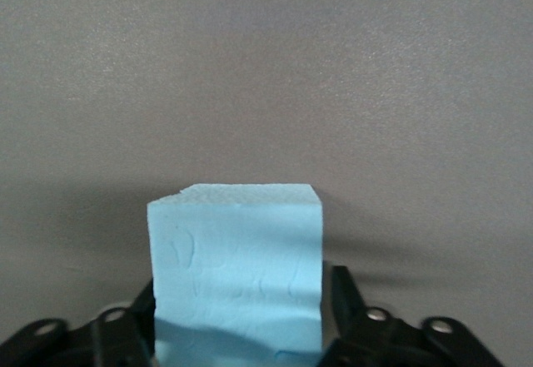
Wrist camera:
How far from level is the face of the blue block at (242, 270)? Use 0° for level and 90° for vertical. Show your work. Normal (right, down, forward): (0.00, 0.17, -0.98)
Up: (-0.04, 0.11, -0.99)
Result: 4 deg
